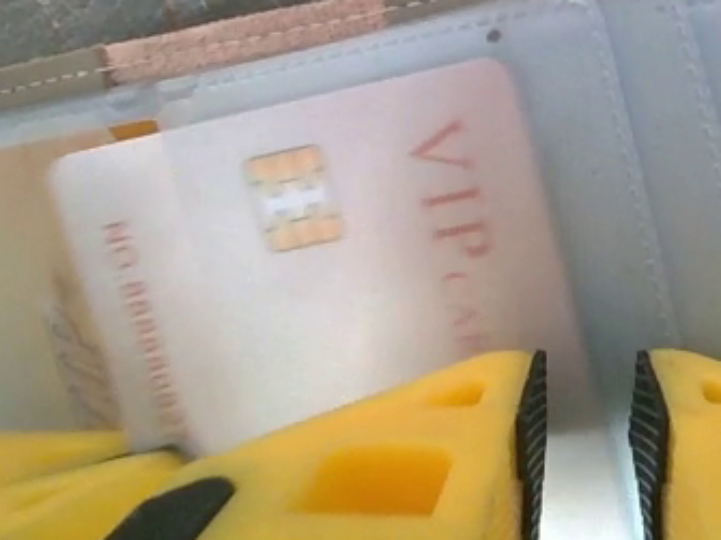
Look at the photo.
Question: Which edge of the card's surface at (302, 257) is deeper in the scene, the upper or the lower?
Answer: Lower

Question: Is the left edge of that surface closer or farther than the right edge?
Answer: Farther

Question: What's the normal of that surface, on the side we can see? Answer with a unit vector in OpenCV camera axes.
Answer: x=-0.39, y=0.34, z=-0.86

